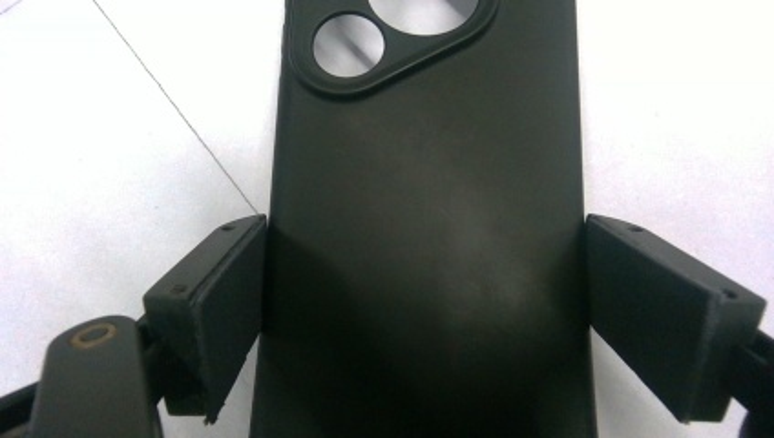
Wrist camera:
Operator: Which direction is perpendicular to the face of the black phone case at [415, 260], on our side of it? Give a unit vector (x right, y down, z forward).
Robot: [-0.01, -0.16, -0.99]
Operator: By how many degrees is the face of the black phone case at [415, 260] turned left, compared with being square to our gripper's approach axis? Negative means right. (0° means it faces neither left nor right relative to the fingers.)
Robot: 1
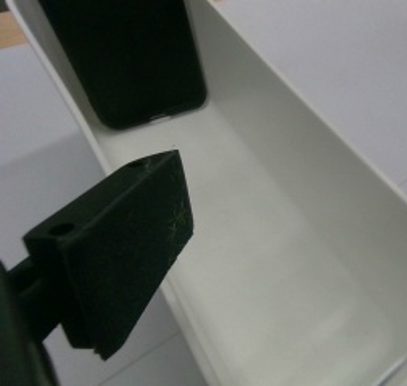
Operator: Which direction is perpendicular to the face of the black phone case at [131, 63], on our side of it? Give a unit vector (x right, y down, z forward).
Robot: [0.33, 0.58, -0.75]
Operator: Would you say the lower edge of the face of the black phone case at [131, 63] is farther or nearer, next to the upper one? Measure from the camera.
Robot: farther
